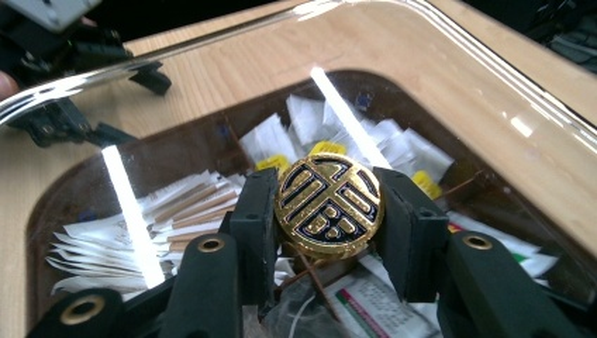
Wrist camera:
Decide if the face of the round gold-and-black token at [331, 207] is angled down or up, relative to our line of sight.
Up
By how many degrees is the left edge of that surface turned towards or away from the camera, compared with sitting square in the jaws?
5 degrees away
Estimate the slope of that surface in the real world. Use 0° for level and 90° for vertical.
5 degrees
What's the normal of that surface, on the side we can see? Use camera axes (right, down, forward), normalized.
(-0.07, -0.53, -0.84)
